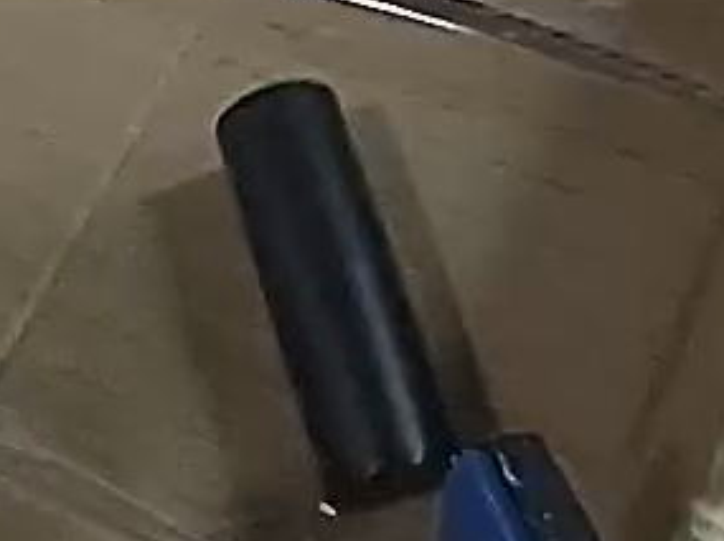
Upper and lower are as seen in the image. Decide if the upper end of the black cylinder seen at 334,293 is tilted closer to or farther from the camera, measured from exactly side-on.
Farther from the camera

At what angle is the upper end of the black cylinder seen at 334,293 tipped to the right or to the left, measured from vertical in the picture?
18° to the left

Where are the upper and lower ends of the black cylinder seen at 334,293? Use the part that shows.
264,87 and 400,498

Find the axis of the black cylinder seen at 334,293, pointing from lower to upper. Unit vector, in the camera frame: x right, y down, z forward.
x=-0.31, y=-0.89, z=0.34

